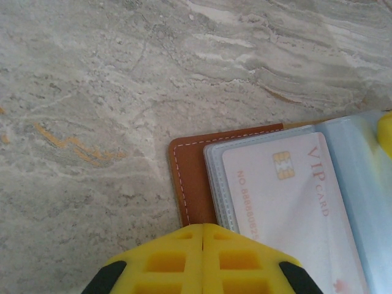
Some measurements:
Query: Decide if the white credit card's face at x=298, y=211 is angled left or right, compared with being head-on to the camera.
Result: Right
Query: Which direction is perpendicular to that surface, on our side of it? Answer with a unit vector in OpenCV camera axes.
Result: x=0.31, y=-0.14, z=-0.94
